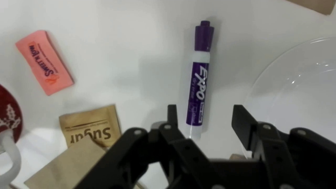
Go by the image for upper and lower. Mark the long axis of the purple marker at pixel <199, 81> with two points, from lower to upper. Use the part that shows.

<192, 138> and <205, 20>

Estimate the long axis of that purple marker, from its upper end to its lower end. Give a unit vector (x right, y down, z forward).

[-0.08, 0.97, 0.21]

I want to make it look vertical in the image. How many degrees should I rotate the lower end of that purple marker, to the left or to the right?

Turn it 7° right

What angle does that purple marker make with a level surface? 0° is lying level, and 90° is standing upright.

0°

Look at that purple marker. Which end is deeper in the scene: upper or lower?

Lower

